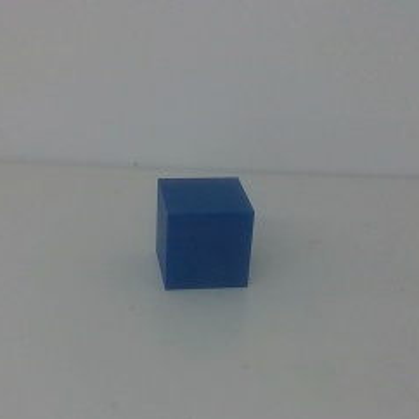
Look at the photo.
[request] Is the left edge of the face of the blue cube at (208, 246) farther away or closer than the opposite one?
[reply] closer
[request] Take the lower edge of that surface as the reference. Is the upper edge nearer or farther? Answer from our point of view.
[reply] nearer
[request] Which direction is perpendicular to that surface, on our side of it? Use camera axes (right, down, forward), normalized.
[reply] x=0.13, y=0.55, z=-0.83
